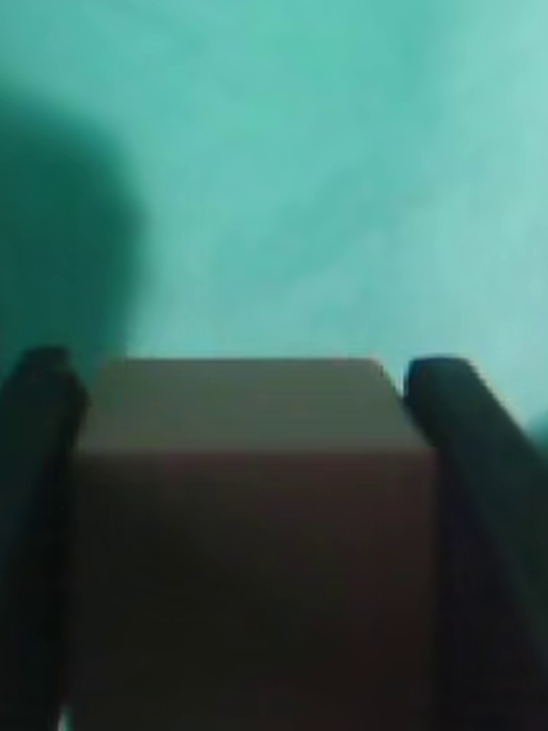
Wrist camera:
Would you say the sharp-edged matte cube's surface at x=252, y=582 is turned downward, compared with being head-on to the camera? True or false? true
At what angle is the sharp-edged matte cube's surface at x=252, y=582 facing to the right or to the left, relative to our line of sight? 3° to the right
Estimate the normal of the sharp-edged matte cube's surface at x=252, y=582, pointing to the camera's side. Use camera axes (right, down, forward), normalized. x=0.07, y=0.22, z=-0.97
